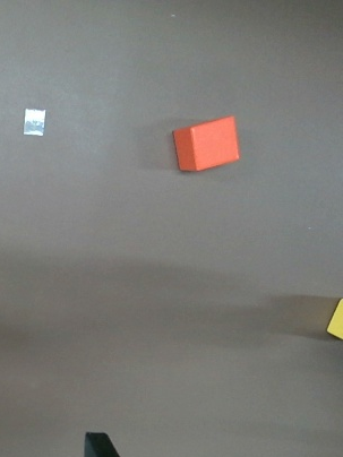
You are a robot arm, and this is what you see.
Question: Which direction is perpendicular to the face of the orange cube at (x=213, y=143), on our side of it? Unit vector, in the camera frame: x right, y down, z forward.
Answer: [0.40, 0.15, -0.91]

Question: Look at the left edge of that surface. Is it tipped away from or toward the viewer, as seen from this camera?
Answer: Toward the viewer

